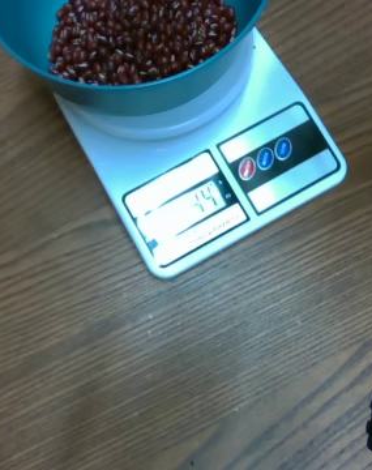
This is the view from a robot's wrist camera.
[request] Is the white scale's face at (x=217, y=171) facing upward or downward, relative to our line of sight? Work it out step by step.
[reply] Normal (right, down, forward): [0.03, -0.15, -0.99]
Result: upward
